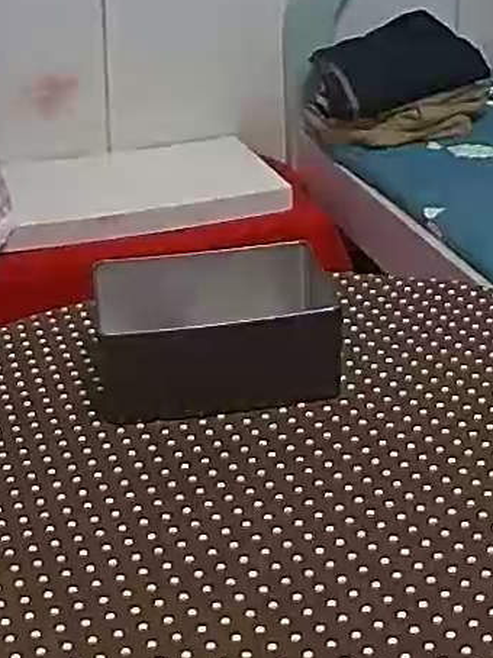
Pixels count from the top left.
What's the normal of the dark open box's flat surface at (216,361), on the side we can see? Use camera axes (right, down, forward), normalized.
(0.18, 0.52, -0.84)
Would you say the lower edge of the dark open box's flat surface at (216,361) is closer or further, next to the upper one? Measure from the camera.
Further.
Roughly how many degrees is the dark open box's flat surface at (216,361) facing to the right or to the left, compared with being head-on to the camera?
10° right.
